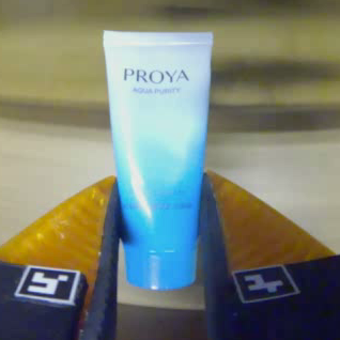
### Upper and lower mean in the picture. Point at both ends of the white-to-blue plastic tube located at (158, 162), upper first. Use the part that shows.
(157, 31) and (160, 290)

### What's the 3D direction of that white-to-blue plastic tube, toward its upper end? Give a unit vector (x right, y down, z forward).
[0.00, -0.90, -0.44]

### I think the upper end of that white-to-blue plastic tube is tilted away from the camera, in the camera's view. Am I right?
No

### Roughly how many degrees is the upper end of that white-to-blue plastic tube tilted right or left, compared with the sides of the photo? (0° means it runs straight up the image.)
Left by 1°

